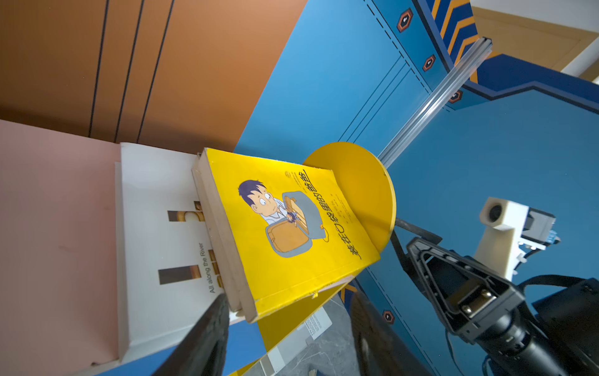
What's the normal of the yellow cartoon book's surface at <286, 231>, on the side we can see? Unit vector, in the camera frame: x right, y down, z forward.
(0.60, -0.63, -0.49)

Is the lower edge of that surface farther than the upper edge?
no

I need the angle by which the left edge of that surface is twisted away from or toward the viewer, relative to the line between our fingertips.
toward the viewer by 35 degrees

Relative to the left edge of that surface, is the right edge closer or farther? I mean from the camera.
farther

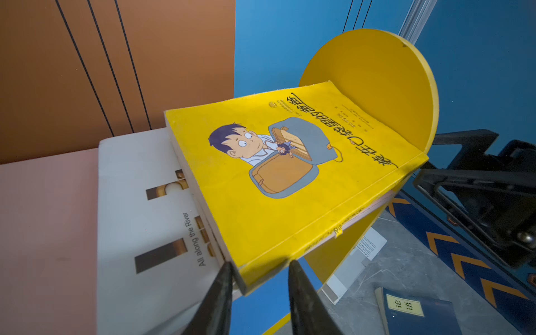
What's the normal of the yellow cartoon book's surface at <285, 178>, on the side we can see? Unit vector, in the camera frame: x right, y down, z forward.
(0.18, -0.67, -0.72)

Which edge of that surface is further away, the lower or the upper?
the upper edge

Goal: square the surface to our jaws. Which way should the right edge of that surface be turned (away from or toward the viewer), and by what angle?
turn it toward the viewer by 9 degrees

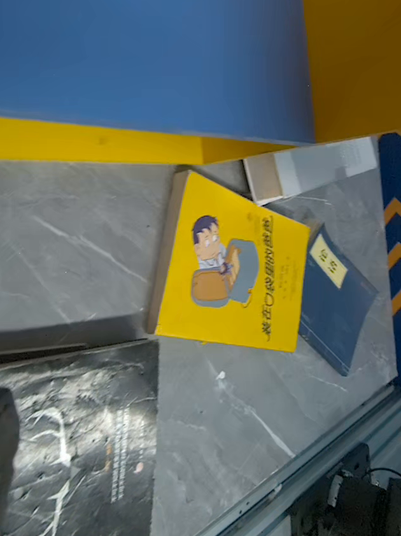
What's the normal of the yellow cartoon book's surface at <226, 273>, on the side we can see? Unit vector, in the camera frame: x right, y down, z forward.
(0.67, 0.04, -0.74)

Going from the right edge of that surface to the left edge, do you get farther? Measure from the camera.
no

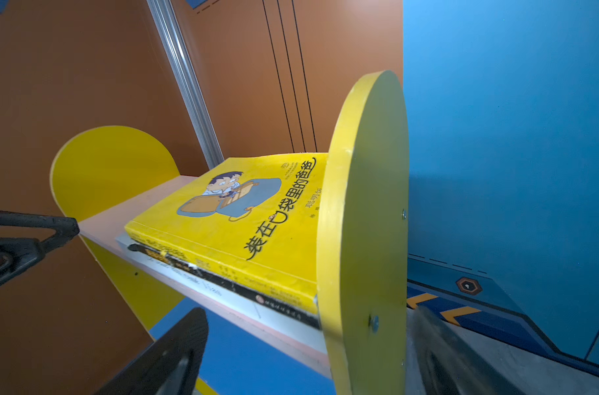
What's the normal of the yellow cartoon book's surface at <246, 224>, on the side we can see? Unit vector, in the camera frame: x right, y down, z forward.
(-0.25, -0.82, -0.51)

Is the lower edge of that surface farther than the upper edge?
no

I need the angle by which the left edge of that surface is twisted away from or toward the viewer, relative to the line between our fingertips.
away from the viewer by 13 degrees

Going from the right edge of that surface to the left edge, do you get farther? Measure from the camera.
yes

